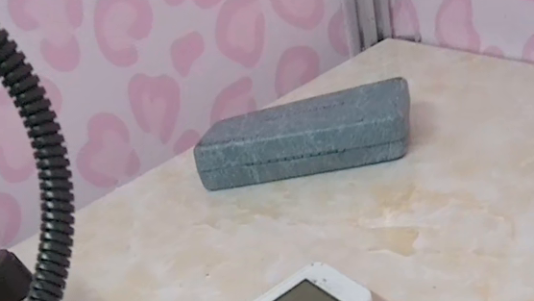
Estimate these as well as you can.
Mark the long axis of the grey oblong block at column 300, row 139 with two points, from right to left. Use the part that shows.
column 411, row 116 and column 194, row 161

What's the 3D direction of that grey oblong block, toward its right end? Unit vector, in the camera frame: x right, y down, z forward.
(0.96, -0.17, -0.22)

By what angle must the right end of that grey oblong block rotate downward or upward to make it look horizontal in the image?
turn it down by 12°

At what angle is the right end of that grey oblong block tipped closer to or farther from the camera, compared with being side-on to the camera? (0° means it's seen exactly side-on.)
closer by 10°

